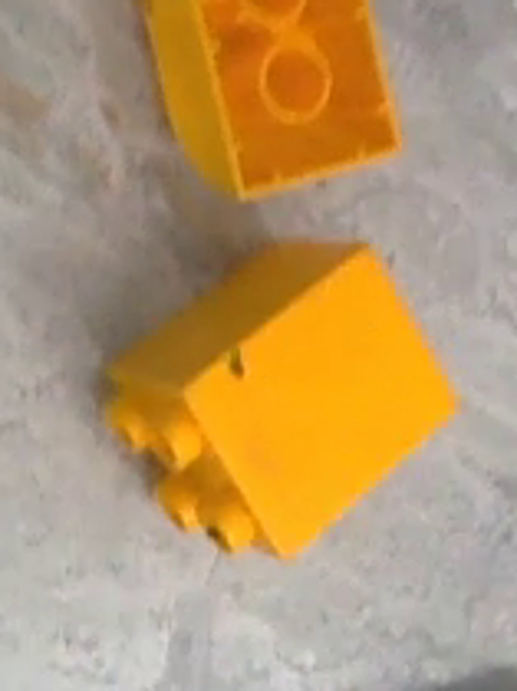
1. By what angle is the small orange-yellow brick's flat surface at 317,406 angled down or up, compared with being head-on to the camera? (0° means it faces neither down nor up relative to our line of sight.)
9° down
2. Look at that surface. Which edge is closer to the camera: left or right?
the left edge
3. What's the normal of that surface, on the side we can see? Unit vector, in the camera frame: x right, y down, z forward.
x=0.42, y=0.10, z=-0.90
